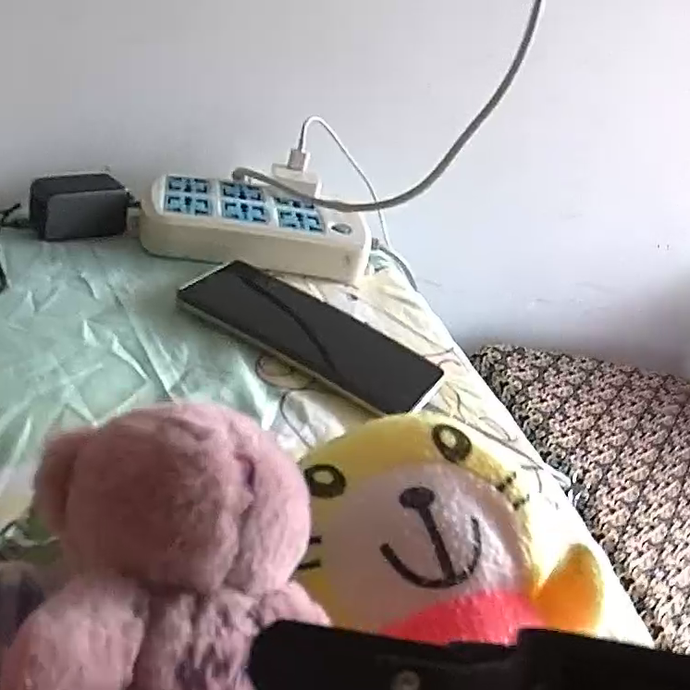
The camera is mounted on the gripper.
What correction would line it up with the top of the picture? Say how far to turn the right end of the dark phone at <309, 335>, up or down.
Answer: turn it 29° up
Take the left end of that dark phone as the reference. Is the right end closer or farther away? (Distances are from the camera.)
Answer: closer
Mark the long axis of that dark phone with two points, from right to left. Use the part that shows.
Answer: <427, 404> and <187, 273>
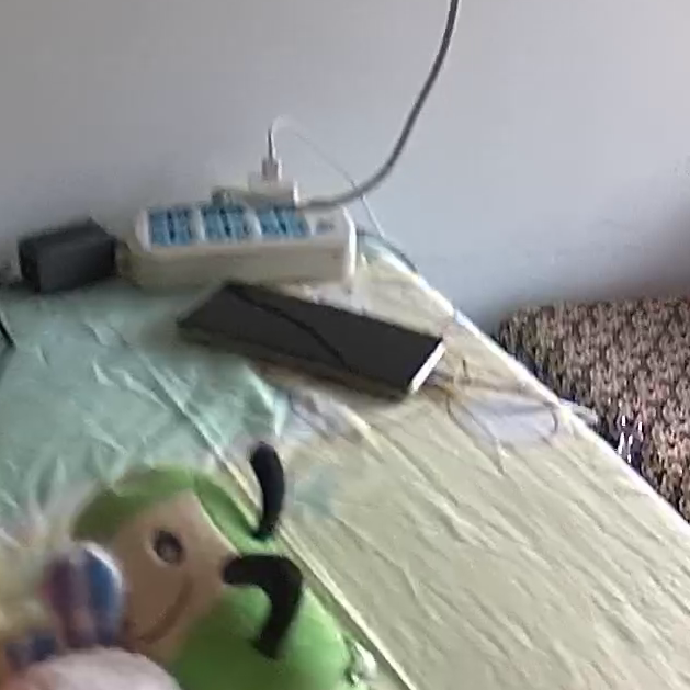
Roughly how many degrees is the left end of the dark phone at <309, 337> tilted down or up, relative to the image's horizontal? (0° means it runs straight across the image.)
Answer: 17° up
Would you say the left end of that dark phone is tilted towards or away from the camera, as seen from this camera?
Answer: away from the camera
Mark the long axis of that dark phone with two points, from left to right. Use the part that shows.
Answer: <183, 301> and <434, 378>
